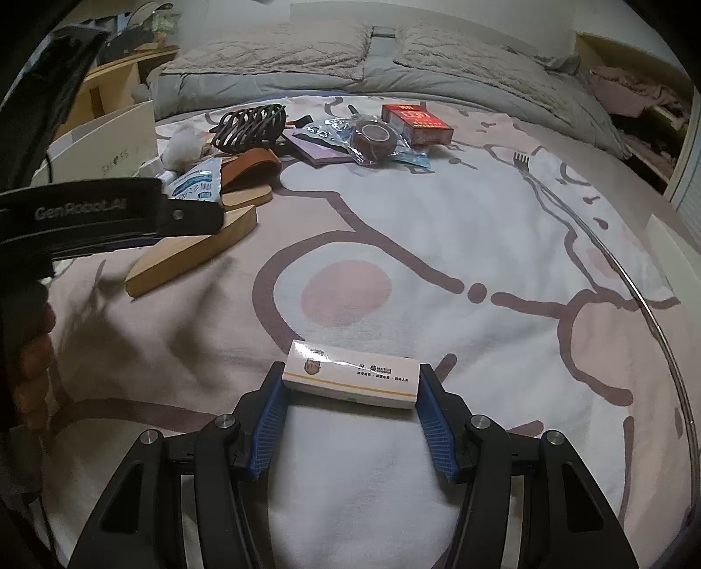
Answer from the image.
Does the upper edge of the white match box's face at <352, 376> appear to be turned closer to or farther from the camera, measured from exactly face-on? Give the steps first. Normal (right, down, forward): (0.01, -0.60, -0.80)
Result: Farther.
